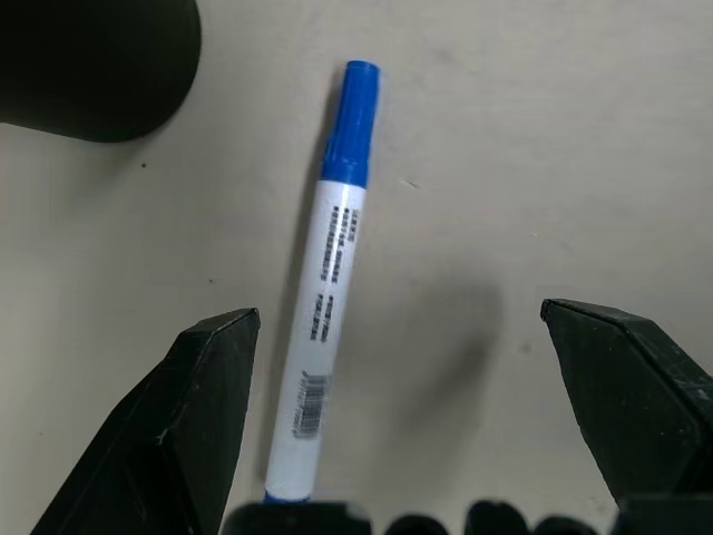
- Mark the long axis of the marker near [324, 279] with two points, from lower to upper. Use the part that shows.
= [282, 504] and [365, 62]
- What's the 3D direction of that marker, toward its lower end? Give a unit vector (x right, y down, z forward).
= [-0.19, 0.98, 0.07]
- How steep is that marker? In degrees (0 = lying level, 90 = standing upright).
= 3°
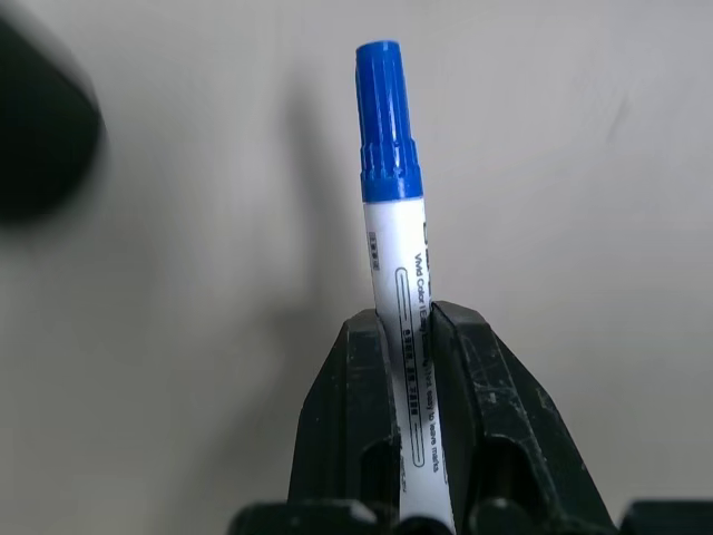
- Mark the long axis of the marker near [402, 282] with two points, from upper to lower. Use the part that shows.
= [376, 41] and [428, 532]
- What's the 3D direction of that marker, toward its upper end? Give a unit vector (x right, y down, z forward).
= [-0.12, -0.99, -0.12]
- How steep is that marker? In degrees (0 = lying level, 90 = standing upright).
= 10°
